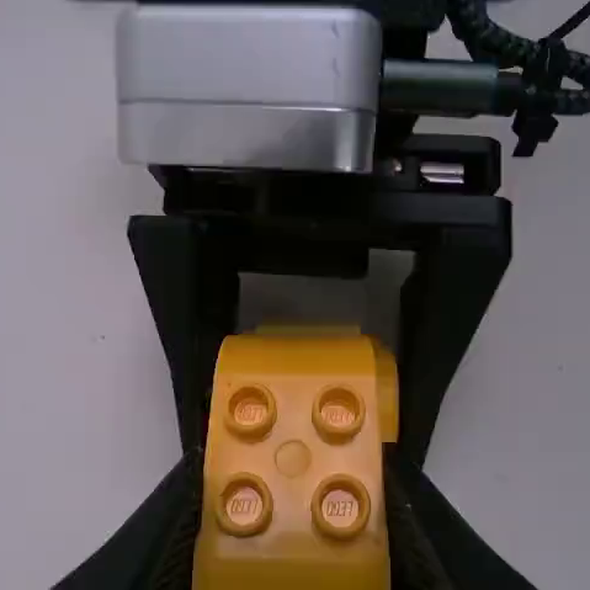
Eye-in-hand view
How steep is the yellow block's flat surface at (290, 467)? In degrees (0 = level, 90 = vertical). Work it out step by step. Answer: Normal (right, down, forward): [-0.05, -0.56, -0.83]
Up: [-0.03, -0.60, -0.80]
Result: 3 degrees
